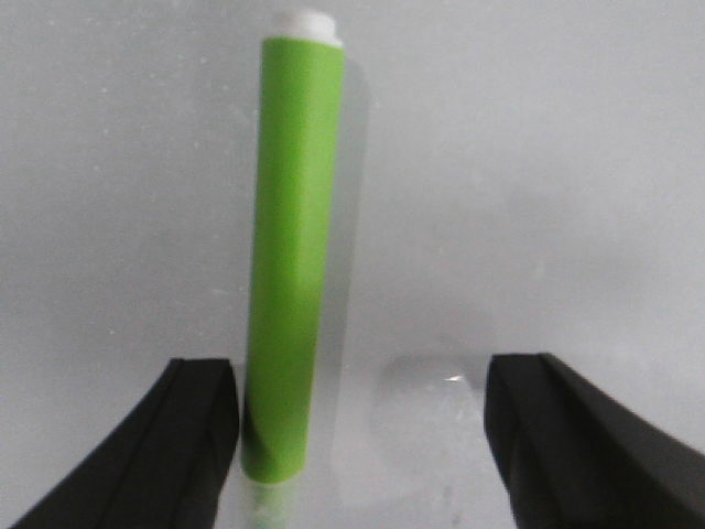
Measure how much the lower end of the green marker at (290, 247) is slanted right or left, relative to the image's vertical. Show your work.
Ends: lower (272, 483); upper (308, 10)
Result: 4° left
